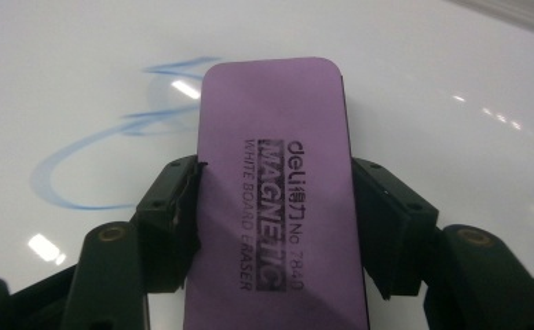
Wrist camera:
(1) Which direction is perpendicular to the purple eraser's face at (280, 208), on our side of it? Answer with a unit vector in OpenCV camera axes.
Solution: (-0.02, -0.26, -0.97)
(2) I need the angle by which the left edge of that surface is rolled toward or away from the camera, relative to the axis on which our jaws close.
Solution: 6 degrees away from the camera
